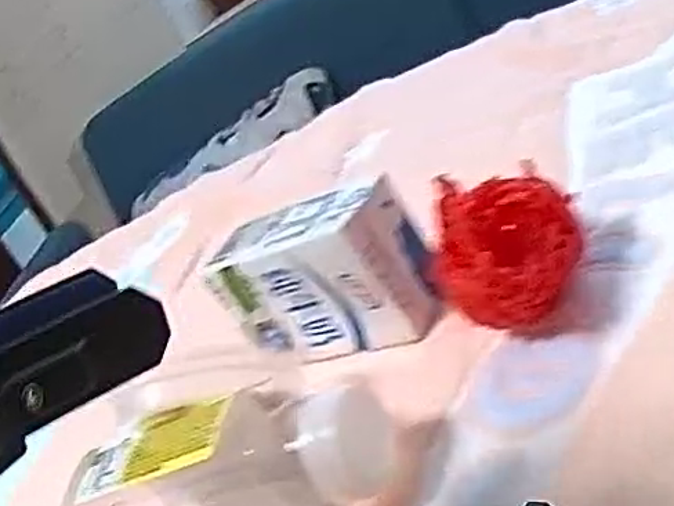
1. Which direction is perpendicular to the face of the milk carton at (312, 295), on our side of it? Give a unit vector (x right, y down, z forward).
(-0.46, 0.62, -0.64)
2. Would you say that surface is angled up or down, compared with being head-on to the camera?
Down
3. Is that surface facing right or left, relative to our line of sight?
Left
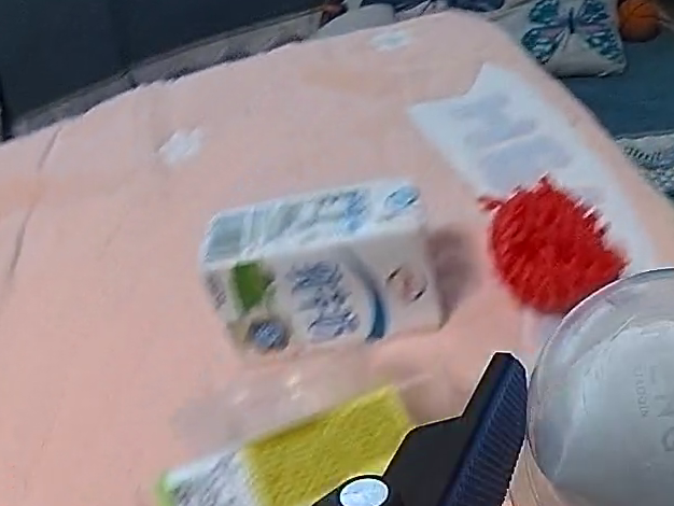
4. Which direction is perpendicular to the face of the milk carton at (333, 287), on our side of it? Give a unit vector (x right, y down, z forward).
(0.04, 0.61, -0.79)
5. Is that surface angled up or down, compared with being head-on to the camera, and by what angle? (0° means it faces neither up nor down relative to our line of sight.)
Down by 40°
